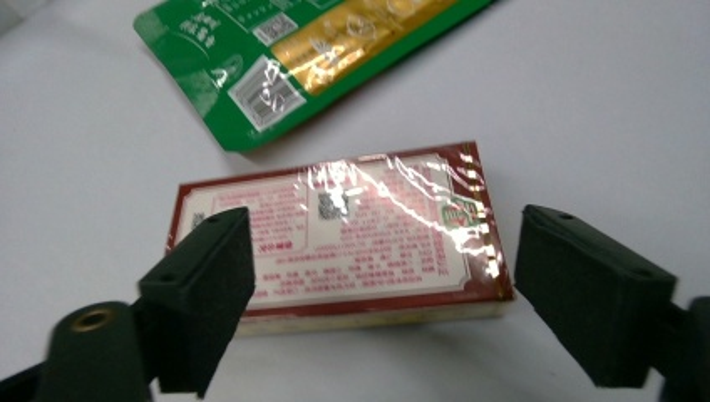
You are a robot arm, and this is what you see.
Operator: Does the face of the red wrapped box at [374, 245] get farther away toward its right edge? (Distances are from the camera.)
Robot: no
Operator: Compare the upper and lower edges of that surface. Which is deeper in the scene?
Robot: upper
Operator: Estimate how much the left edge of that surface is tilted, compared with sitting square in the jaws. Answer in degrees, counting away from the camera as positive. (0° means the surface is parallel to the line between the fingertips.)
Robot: 11
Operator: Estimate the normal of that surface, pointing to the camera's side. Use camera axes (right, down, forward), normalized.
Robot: x=-0.18, y=-0.44, z=-0.88
